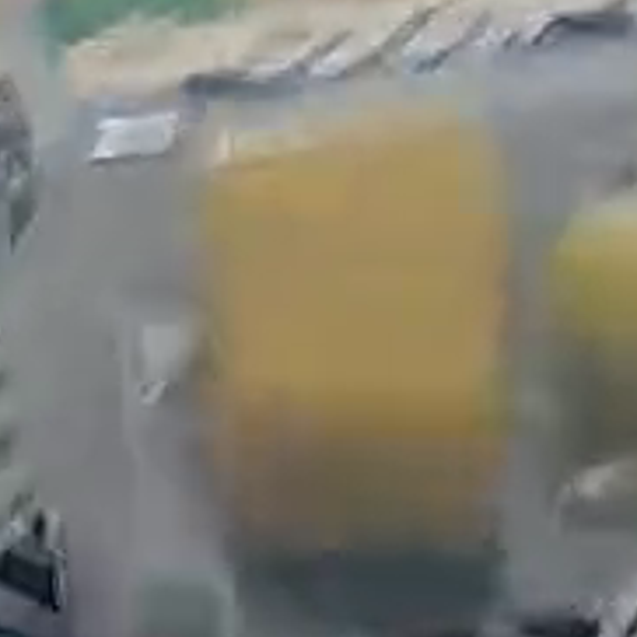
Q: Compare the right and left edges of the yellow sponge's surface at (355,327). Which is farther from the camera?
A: the right edge
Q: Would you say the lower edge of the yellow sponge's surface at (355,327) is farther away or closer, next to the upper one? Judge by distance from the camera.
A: farther away
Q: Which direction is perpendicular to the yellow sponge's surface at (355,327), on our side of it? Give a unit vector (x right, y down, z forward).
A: [0.30, 0.58, -0.76]
